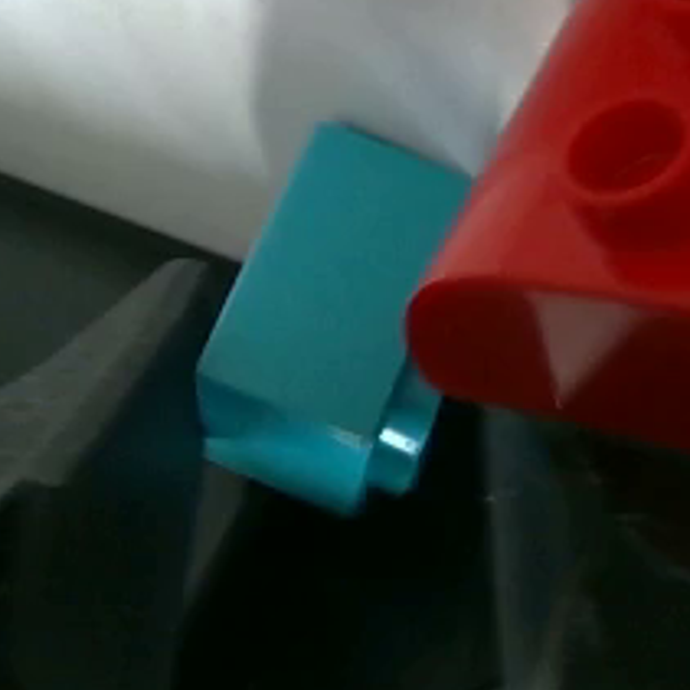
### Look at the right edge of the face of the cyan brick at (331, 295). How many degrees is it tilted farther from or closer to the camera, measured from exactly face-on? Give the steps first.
Normal (right, down, forward): x=-0.10, y=-0.30, z=-0.95
Result: closer to the camera by 6 degrees

